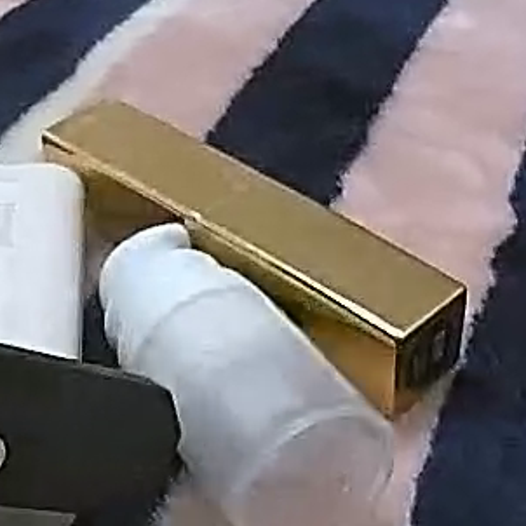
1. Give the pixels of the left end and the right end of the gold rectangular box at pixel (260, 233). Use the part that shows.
(57, 112) and (457, 362)
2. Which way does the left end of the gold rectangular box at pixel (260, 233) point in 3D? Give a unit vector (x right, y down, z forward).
[-0.69, -0.45, 0.56]
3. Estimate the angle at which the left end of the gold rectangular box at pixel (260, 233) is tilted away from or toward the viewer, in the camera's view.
Away by 37 degrees.
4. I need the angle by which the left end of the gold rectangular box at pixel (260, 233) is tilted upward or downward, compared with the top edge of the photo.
Up by 32 degrees.
